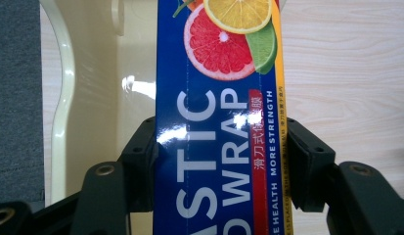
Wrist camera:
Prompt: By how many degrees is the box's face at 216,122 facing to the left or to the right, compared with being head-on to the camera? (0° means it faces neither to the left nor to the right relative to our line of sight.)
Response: right by 7°

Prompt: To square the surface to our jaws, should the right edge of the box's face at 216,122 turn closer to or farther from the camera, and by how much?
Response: turn it closer to the camera by 2°

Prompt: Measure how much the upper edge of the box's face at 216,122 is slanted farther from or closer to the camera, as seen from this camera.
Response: farther by 7°

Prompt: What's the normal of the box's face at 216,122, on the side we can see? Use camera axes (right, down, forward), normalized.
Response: [0.06, -0.14, -0.99]

